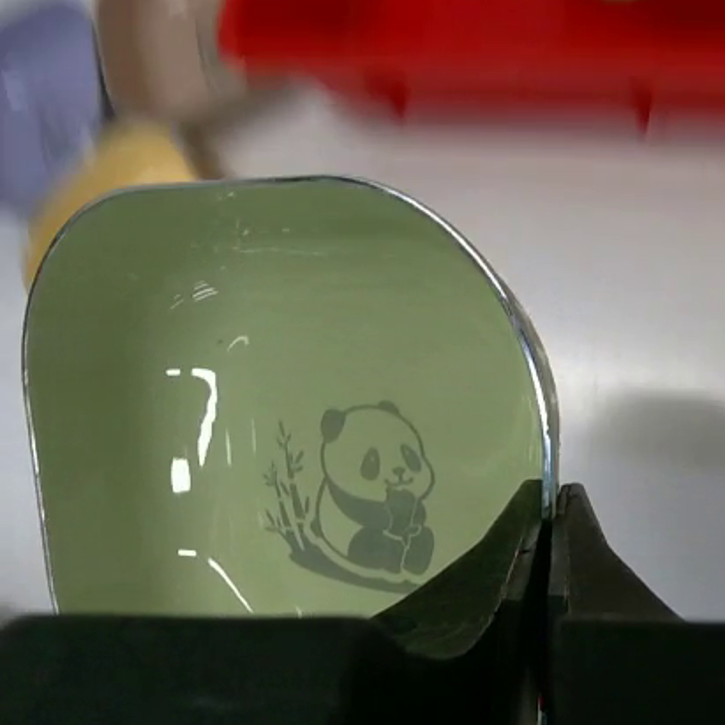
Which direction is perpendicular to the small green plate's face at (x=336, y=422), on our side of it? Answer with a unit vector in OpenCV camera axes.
x=-0.52, y=0.09, z=-0.85
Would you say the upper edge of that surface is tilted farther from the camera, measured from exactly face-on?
no
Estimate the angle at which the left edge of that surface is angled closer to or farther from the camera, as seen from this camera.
33 degrees farther from the camera
